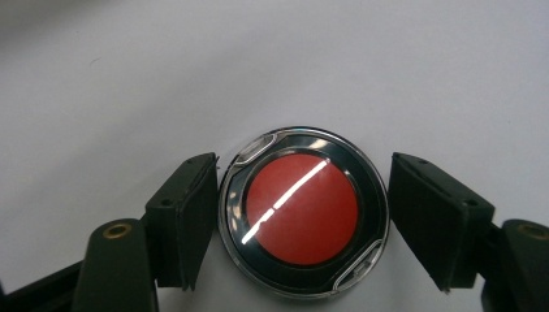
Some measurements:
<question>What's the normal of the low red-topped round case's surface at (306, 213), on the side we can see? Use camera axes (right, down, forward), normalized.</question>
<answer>x=0.03, y=-0.34, z=-0.94</answer>
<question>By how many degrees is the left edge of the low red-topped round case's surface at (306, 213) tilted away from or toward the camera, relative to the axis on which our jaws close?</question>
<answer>toward by 1°</answer>
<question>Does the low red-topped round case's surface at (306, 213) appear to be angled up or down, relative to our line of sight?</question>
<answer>up</answer>
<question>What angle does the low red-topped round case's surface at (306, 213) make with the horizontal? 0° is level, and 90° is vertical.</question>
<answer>3°</answer>
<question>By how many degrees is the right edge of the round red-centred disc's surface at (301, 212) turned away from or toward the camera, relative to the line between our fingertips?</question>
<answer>away by 1°</answer>
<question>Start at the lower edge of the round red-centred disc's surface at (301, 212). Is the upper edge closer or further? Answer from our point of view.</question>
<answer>further</answer>
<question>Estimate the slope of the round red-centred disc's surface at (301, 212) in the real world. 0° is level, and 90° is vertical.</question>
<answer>2°</answer>
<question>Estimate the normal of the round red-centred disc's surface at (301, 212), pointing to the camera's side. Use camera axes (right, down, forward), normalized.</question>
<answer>x=0.02, y=-0.35, z=-0.94</answer>
